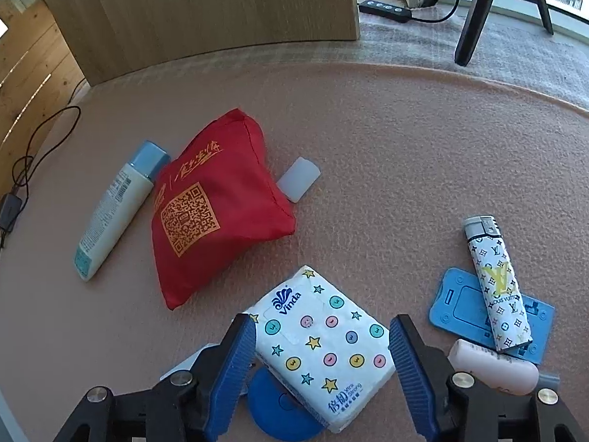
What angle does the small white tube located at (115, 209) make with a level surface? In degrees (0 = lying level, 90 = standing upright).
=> 3 deg.
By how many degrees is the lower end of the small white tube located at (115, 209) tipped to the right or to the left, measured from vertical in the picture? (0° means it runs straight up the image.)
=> 32 deg left.
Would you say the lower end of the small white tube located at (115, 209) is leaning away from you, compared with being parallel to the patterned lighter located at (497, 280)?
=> Yes.
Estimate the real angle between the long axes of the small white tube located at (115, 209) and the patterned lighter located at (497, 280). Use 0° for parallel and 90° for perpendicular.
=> 42 deg.
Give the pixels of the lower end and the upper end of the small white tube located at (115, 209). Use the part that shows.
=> (79, 276) and (159, 146)
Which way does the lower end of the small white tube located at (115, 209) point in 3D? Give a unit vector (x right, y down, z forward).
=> (-0.57, 0.81, -0.15)
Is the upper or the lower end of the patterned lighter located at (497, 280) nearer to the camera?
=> Lower.
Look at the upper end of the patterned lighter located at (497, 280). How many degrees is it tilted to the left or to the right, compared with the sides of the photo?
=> 16 deg left.
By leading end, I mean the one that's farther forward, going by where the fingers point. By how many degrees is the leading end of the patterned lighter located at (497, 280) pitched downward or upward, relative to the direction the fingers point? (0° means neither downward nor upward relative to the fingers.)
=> 45 deg up.
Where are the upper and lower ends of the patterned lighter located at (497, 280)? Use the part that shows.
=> (475, 215) and (514, 347)
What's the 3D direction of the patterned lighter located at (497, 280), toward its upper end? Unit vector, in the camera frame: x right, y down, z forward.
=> (-0.01, -0.82, 0.57)
